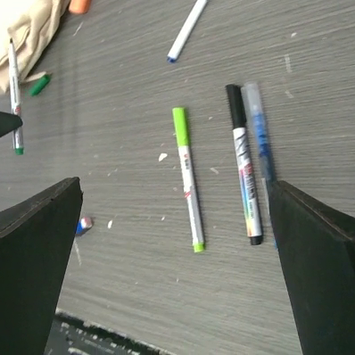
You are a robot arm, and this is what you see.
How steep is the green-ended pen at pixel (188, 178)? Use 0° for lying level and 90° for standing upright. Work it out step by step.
Ends: lower (200, 251); upper (177, 107)
Axis, upper to lower (right, down, forward): (0.15, 0.98, -0.12)
Up: (-0.60, -0.03, -0.80)
Result: 2 degrees
